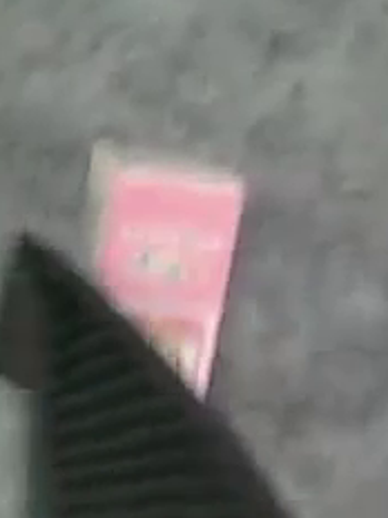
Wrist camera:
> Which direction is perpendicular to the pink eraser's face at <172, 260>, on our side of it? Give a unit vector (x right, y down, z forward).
(0.20, 0.33, -0.92)
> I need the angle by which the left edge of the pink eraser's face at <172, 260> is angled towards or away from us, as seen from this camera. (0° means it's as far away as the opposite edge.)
towards by 11 deg
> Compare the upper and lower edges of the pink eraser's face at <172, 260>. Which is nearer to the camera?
upper
